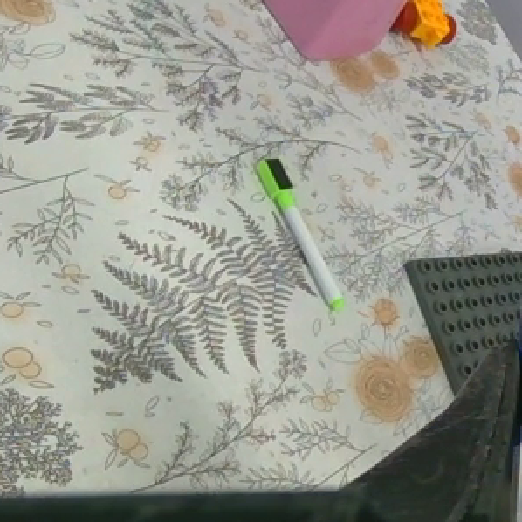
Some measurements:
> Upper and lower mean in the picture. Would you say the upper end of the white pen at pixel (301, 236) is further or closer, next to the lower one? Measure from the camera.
Further.
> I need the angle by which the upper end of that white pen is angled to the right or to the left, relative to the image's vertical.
Left by 27°.
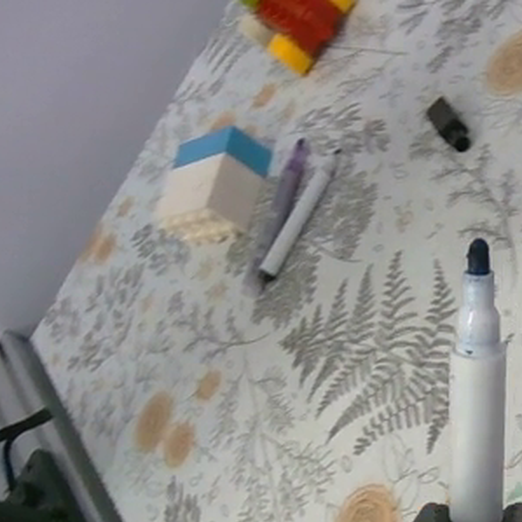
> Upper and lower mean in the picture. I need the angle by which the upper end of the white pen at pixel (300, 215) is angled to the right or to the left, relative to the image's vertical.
Right by 30°.
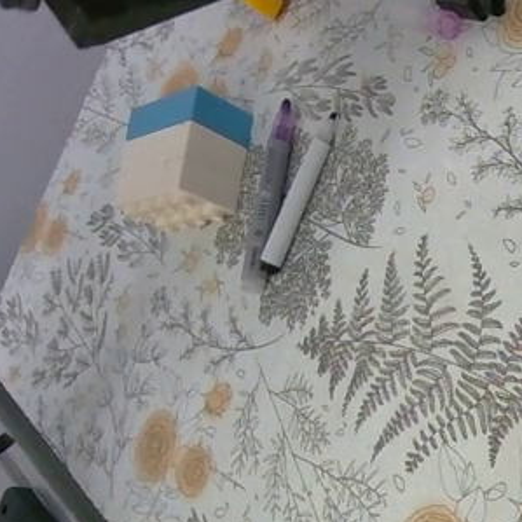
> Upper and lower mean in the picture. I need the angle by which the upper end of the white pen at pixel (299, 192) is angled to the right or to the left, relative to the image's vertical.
Right by 23°.
